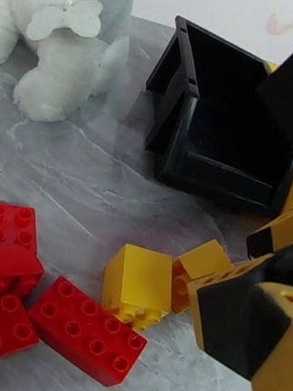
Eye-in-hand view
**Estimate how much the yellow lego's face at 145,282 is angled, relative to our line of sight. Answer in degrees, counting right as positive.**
30

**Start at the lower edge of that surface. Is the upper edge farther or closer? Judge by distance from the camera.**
Farther.

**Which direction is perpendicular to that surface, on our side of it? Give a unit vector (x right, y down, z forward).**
x=0.45, y=-0.56, z=-0.70

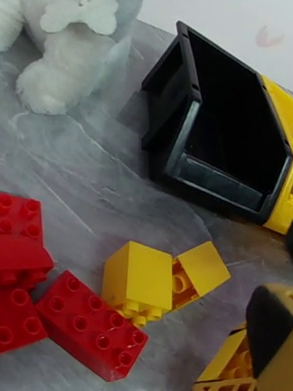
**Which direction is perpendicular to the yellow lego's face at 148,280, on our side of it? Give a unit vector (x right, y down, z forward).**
x=0.55, y=-0.52, z=-0.65

